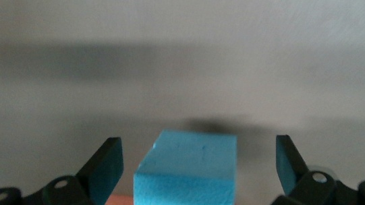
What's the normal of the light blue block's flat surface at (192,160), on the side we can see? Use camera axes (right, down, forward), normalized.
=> [0.04, -0.95, -0.32]
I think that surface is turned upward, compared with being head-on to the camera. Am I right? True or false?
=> true
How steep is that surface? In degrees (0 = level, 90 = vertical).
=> 88 deg
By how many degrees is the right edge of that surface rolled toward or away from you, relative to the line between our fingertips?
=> away from me by 4 deg
